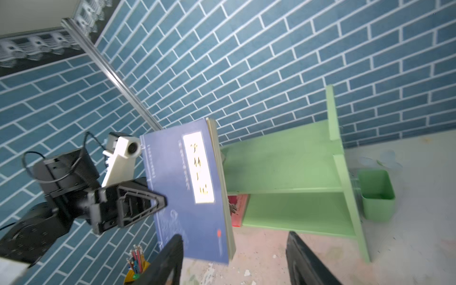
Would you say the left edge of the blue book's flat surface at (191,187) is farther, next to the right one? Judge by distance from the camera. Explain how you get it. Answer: Normal (right, down, forward): x=-0.37, y=0.07, z=-0.93
Result: Yes.
